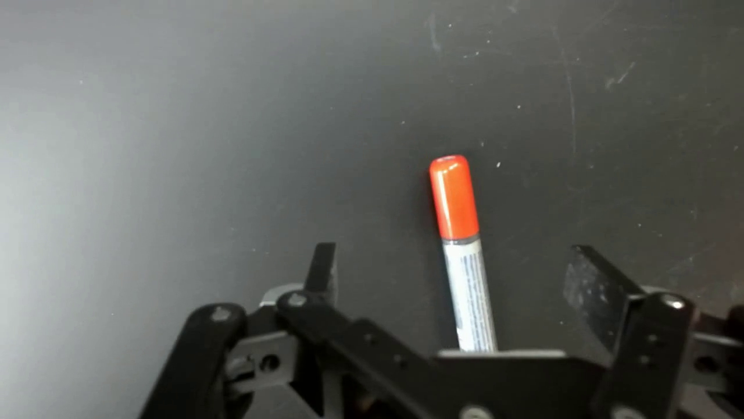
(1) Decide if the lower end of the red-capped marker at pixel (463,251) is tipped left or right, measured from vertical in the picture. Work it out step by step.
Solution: Ends: lower (479,352); upper (448,156)
Result: Right
